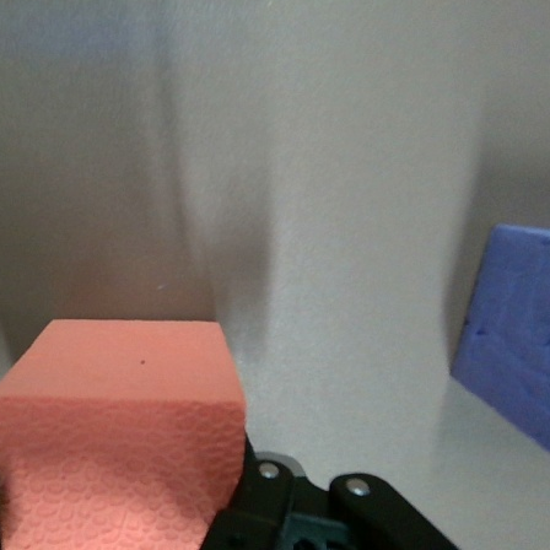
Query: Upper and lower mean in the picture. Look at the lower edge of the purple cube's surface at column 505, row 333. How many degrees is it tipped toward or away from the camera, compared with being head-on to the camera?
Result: toward by 3 degrees
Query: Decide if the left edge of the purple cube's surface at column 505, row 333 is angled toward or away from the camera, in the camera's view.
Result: away
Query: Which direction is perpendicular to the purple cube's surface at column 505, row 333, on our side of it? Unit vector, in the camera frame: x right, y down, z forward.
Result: x=-0.96, y=-0.08, z=-0.28
